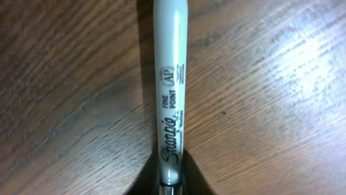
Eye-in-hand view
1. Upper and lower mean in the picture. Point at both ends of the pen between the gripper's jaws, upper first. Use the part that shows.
[171, 0] and [169, 194]
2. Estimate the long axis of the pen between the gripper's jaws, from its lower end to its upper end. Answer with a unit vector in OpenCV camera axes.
x=0.01, y=-0.91, z=-0.41
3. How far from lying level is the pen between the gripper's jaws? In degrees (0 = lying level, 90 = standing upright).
5 degrees
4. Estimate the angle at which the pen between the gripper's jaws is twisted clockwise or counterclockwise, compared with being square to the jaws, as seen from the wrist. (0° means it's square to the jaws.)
0 degrees
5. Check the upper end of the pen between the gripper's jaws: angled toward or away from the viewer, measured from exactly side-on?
toward
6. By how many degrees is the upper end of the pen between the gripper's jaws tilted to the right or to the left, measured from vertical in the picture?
0 degrees
